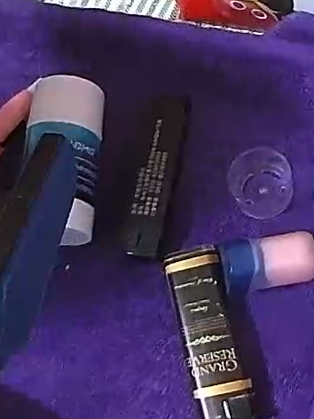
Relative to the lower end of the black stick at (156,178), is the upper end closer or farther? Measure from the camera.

Farther.

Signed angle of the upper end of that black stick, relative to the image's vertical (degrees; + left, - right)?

-14

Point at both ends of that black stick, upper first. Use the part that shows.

(176,99) and (136,257)

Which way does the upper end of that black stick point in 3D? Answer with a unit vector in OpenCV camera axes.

(0.23, -0.94, 0.25)

